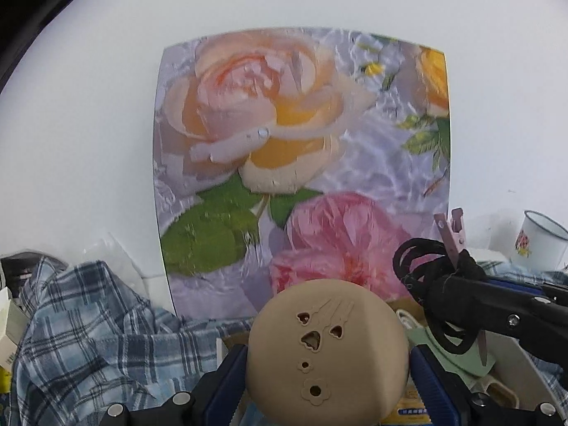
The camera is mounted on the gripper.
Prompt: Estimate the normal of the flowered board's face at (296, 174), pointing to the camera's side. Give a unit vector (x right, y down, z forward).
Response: (0.01, 0.12, -0.99)

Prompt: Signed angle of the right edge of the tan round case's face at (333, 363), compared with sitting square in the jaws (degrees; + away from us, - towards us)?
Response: 0

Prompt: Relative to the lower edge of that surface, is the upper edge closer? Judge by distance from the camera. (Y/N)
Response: N

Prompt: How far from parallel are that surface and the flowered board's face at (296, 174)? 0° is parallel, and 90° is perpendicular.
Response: 51 degrees

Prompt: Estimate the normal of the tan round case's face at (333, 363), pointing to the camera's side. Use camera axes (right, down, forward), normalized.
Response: (-0.13, -0.69, -0.72)

